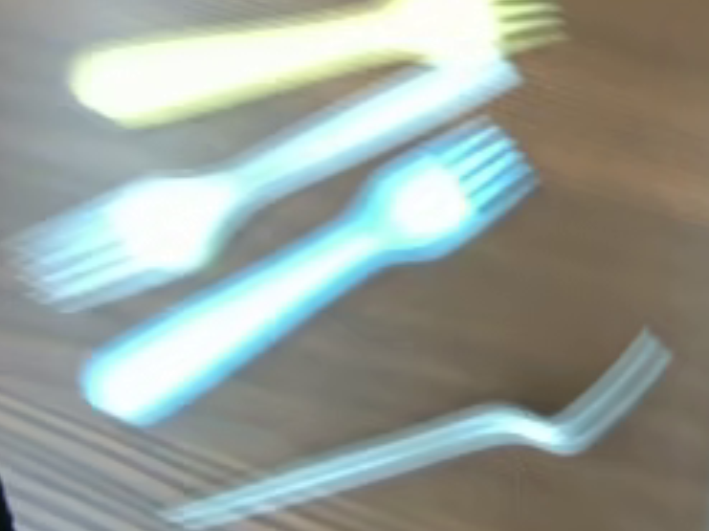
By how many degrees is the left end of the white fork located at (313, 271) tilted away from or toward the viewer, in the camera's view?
9 degrees away
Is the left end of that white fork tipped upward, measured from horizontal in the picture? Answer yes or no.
No
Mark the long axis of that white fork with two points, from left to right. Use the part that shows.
(94, 410) and (513, 143)
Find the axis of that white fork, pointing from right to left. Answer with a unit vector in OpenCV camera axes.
(-0.84, 0.53, 0.11)
